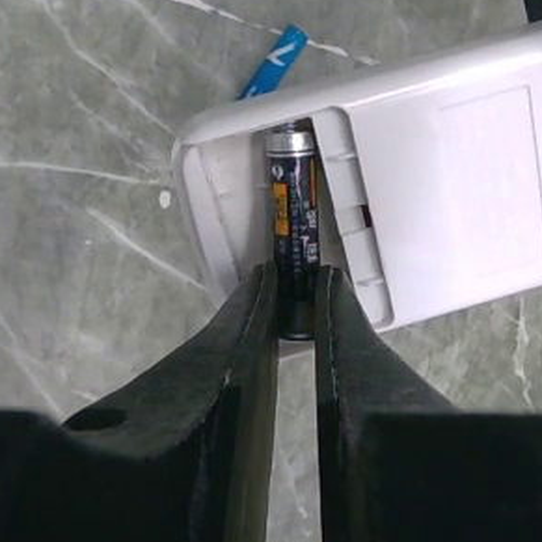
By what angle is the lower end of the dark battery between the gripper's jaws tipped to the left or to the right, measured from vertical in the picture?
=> Right by 3°.
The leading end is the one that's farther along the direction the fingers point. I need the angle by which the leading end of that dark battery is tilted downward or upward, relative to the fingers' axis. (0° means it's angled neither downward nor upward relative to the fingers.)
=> Up by 56°.
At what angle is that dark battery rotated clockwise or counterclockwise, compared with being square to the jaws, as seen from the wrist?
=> CCW by 3°.
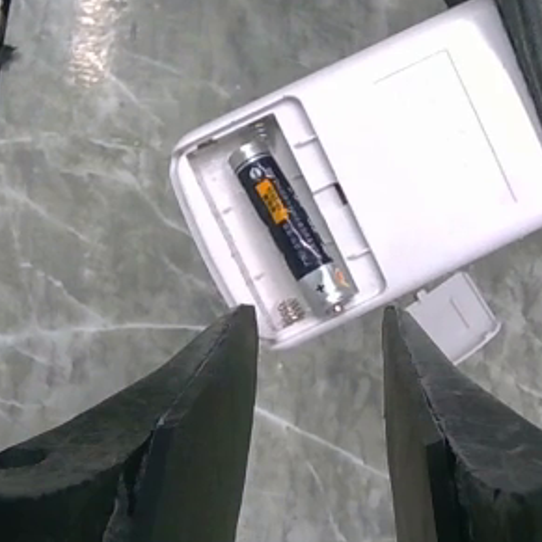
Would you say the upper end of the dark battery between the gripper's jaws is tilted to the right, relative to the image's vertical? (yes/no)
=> No.
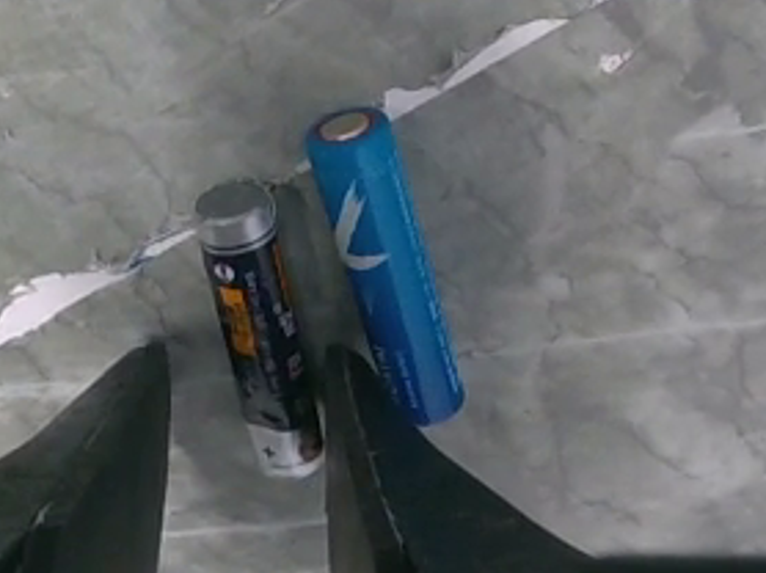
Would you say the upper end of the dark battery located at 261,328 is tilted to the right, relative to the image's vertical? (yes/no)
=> No.
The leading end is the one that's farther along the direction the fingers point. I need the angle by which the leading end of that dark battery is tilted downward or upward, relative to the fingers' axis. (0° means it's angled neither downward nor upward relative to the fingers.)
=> Up by 71°.
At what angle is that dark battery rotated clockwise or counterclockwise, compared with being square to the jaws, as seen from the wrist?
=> CCW by 10°.
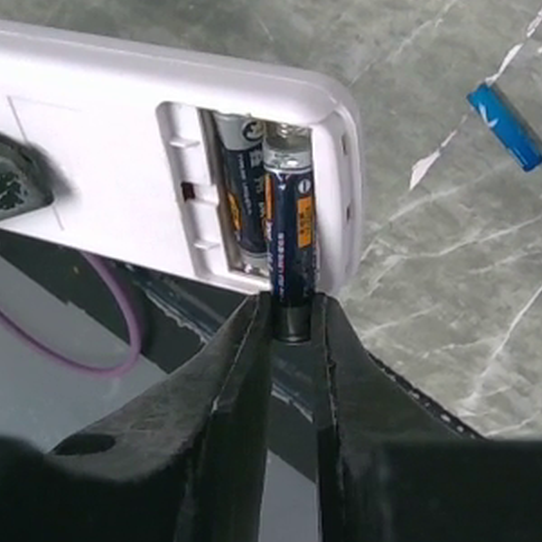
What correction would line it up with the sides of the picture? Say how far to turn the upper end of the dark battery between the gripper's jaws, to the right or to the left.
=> Turn it right by 3°.
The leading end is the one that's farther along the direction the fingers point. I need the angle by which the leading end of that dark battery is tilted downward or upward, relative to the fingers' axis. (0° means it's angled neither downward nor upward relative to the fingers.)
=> Up by 65°.
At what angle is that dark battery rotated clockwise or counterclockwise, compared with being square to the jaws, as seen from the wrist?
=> CCW by 1°.
